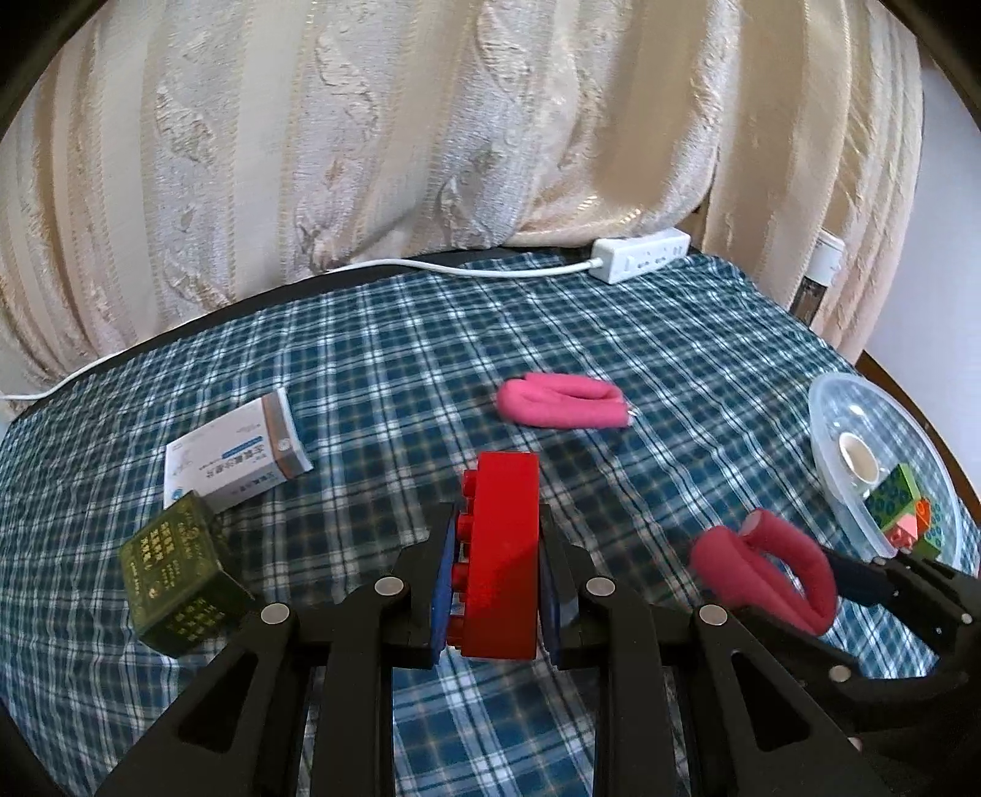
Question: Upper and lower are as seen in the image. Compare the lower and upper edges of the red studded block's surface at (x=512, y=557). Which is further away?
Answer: upper

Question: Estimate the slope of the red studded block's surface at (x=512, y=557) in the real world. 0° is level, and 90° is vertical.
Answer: 7°

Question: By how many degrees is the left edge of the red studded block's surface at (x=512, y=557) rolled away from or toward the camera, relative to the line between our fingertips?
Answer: 0°

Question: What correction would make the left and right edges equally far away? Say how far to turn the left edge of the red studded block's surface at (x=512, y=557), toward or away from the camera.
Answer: turn it 3° away from the camera

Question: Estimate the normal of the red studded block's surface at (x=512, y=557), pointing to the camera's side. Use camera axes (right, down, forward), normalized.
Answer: x=0.00, y=-0.64, z=-0.77

